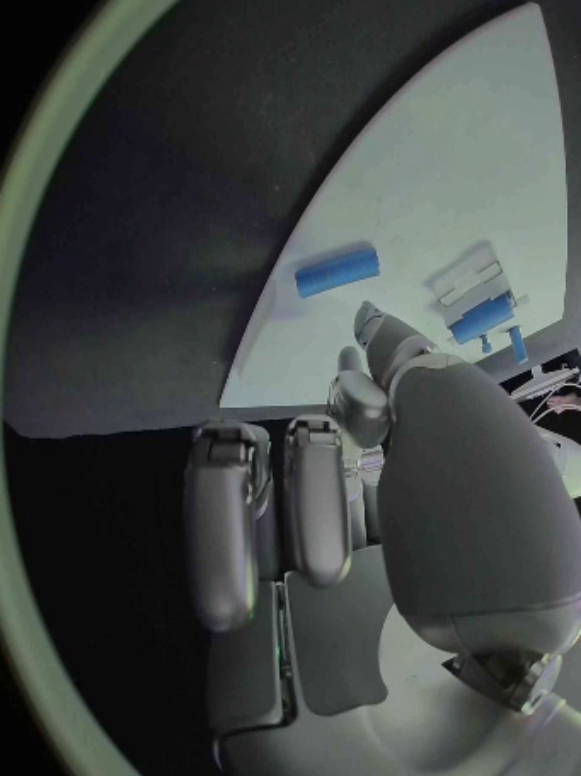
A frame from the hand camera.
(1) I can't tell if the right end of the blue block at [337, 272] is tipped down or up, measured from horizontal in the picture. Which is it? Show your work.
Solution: Ends: right [378, 261]; left [297, 285]
Result: up
